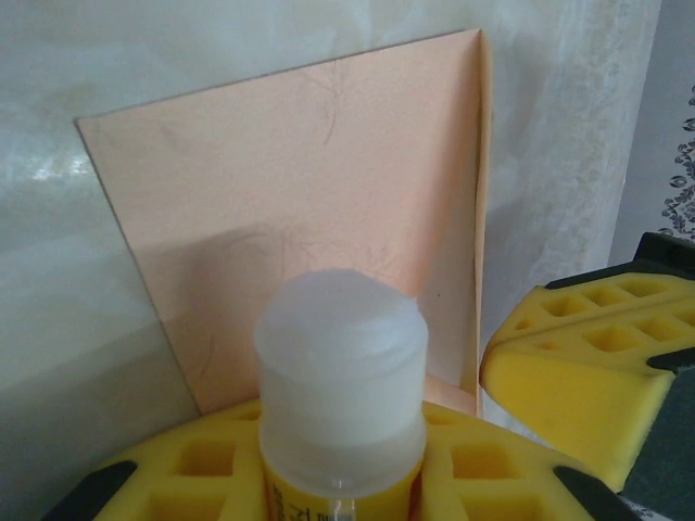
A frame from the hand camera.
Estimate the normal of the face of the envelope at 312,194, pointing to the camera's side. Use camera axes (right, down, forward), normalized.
x=0.76, y=0.18, z=-0.62
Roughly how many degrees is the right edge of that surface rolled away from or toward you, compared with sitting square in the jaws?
Away by 49 degrees.
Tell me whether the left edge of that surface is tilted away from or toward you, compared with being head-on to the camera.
Toward.
